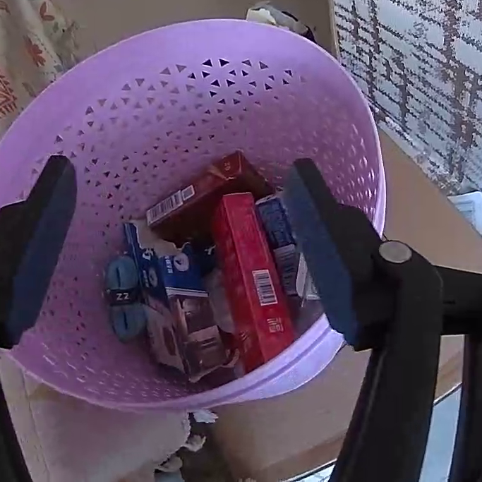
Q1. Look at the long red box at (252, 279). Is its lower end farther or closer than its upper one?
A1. closer

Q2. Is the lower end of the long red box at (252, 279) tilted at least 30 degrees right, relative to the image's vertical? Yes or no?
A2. no

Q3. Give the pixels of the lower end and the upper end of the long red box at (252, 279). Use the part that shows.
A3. (274, 364) and (228, 194)

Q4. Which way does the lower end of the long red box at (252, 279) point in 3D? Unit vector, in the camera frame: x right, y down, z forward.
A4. [0.24, 0.88, -0.42]

